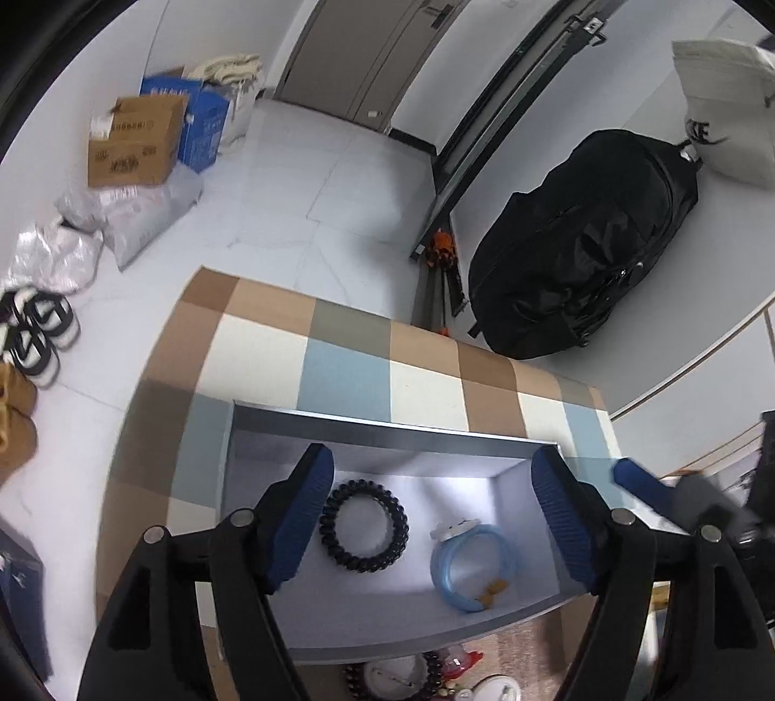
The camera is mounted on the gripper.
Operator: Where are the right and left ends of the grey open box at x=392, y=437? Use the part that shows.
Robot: x=553, y=449 and x=232, y=413
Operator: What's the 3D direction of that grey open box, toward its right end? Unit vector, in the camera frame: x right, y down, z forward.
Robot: (0.92, 0.21, 0.34)
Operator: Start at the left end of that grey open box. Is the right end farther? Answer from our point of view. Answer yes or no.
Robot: yes
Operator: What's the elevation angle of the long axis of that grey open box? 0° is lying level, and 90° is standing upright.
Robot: 0 degrees
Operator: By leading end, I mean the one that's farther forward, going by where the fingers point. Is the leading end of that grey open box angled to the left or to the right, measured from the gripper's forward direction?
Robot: to the right
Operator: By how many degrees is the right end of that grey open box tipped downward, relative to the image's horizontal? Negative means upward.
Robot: 6
